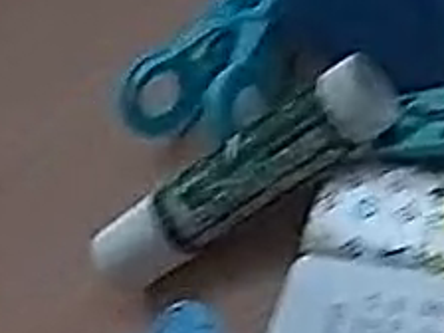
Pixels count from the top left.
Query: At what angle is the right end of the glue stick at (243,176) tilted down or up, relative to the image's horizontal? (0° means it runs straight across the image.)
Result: Up by 34°.
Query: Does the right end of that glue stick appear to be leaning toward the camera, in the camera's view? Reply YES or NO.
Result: YES
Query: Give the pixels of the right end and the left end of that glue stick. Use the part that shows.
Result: (389,81) and (100,273)
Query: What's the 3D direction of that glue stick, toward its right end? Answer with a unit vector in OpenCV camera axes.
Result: [0.74, -0.50, -0.44]
